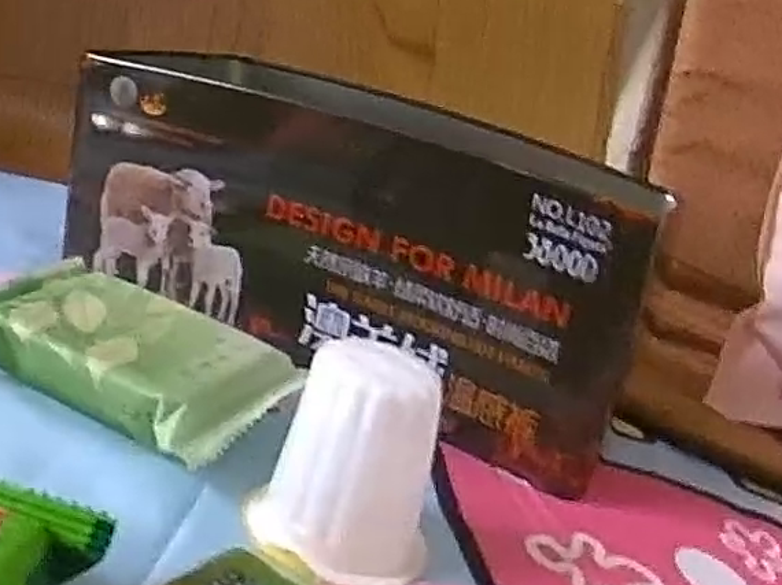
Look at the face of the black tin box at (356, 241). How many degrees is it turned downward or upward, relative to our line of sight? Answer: 7 degrees downward
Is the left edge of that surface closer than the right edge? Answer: No
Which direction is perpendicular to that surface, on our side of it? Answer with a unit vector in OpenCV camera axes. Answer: (-0.35, 0.15, -0.92)
